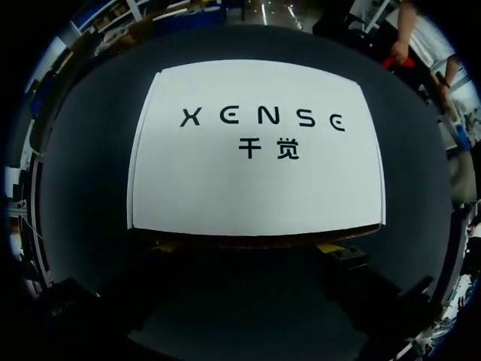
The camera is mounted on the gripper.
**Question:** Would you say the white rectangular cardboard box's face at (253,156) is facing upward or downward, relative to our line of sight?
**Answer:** up

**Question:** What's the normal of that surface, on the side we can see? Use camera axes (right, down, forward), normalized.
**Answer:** x=-0.01, y=-0.14, z=-0.99

